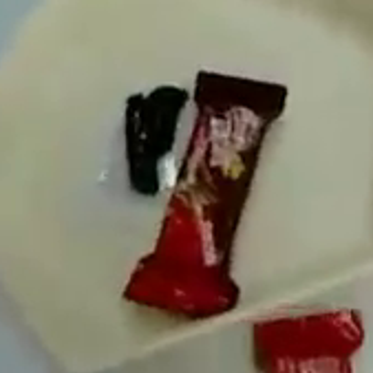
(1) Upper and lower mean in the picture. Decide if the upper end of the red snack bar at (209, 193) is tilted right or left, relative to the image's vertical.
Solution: Right.
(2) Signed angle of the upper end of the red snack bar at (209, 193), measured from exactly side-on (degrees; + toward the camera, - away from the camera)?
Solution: -26
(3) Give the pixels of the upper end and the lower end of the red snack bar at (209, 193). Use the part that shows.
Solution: (246, 73) and (178, 314)
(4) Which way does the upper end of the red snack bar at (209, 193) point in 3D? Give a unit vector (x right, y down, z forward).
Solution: (0.27, -0.87, 0.40)
